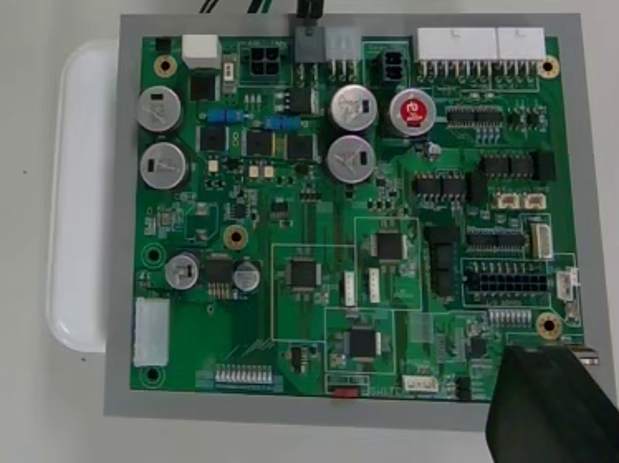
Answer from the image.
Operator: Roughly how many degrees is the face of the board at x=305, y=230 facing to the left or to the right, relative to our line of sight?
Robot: right by 3 deg
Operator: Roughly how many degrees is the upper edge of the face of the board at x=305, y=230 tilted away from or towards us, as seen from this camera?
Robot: towards by 5 deg
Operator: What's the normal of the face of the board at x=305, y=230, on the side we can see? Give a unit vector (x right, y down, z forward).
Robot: [0.06, 0.09, -0.99]
